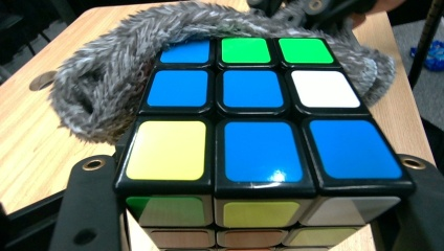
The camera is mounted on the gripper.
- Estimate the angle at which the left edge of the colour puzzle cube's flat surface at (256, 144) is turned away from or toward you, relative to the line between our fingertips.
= 1° away from me
